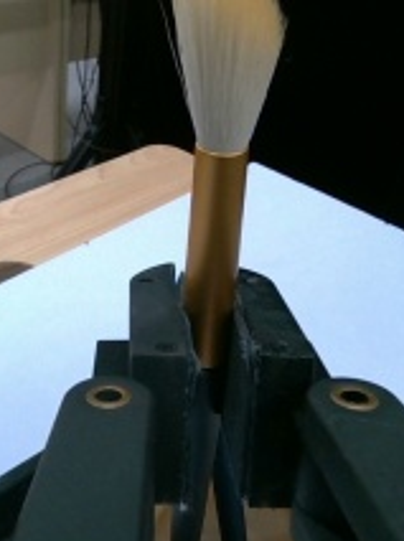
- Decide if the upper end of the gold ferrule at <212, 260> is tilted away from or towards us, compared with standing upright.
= away
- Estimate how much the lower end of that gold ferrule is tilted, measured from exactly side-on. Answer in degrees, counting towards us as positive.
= -15
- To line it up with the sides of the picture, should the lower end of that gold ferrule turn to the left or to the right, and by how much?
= turn it right by 4 degrees
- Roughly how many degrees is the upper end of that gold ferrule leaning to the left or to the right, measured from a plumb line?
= left by 9 degrees
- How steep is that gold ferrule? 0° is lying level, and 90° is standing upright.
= 69 degrees
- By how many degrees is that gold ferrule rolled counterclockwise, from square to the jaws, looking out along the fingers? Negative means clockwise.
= -1
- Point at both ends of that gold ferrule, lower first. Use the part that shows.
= <205, 367> and <219, 149>
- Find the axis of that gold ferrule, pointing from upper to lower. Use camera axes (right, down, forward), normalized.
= [-0.05, 0.96, 0.27]
